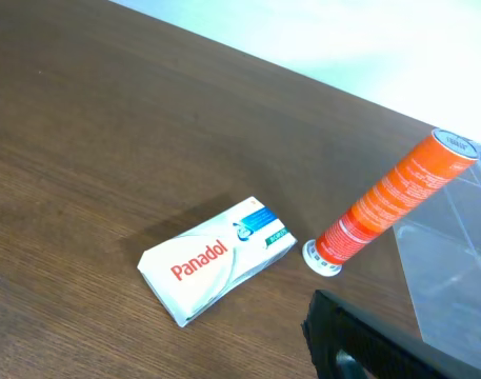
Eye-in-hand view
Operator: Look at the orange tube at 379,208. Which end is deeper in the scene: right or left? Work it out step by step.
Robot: Ends: right 462,138; left 311,267
Axis, left to right (right, down, forward): (0.40, -0.65, -0.65)
Result: The left end
